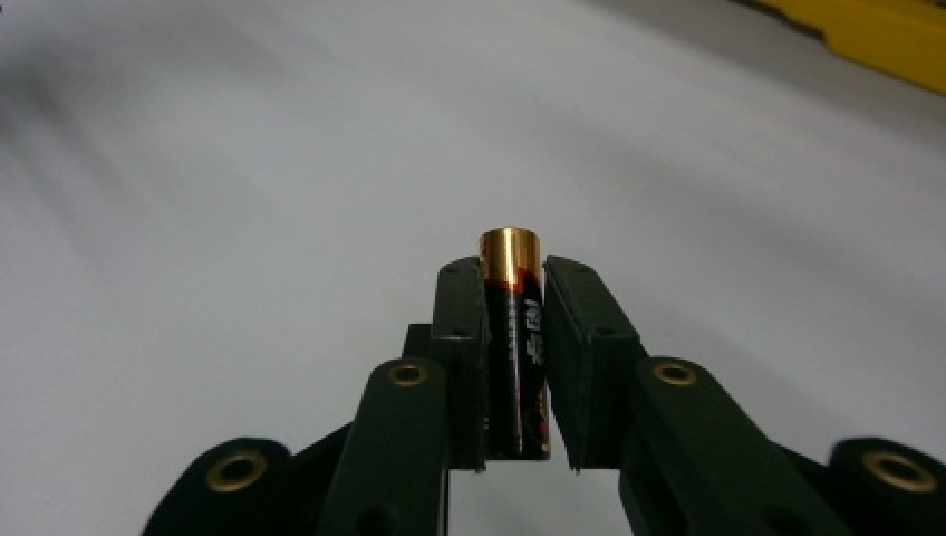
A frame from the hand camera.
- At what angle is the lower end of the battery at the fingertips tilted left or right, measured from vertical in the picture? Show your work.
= Ends: lower x=521, y=459; upper x=510, y=228
Result: right by 3 degrees
